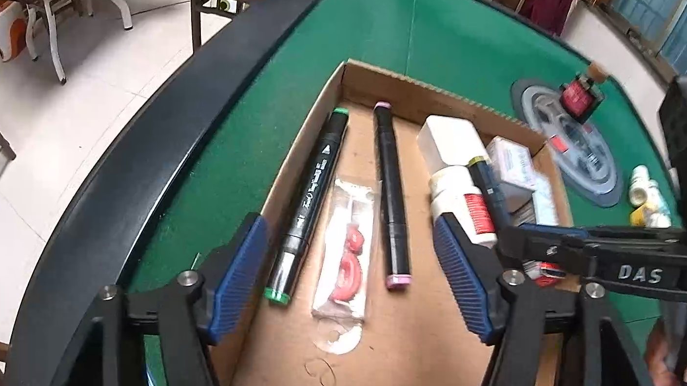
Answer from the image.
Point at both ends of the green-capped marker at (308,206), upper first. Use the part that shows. (342,108) and (276,304)
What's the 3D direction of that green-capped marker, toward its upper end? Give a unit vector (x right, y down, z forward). [0.22, -0.82, 0.53]
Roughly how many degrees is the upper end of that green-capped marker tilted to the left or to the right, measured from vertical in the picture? Right by 18 degrees.
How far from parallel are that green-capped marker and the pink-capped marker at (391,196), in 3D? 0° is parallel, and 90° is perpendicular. 13 degrees.
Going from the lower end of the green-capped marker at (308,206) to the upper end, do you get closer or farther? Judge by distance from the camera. Farther.
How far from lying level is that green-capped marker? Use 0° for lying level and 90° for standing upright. 1 degree.
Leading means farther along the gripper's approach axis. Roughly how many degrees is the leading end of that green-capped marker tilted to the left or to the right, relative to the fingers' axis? Right by 14 degrees.
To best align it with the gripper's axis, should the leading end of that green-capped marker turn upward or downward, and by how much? Turn it down by 32 degrees.
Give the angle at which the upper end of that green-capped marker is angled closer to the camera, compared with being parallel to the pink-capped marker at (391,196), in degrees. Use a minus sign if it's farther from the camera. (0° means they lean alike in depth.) 1
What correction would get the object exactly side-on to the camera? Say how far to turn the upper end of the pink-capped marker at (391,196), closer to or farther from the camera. Turn it closer to the camera by 34 degrees.
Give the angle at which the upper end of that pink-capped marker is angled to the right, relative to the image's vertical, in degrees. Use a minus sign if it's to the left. -6
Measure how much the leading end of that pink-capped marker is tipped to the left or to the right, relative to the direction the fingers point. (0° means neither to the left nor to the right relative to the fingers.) Left by 1 degree.
